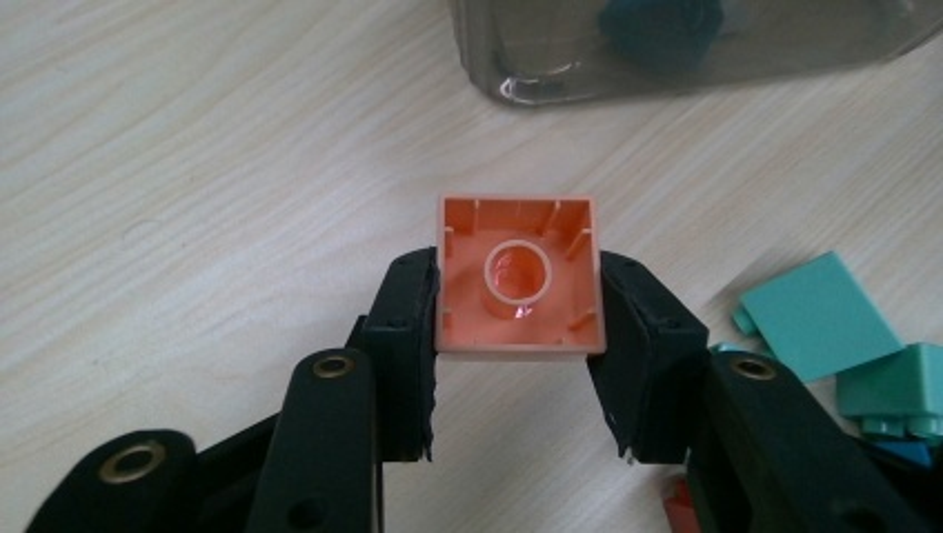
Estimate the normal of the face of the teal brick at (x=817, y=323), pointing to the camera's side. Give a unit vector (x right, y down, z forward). [-0.62, 0.04, -0.79]
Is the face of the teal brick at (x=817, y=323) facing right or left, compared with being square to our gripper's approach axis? left
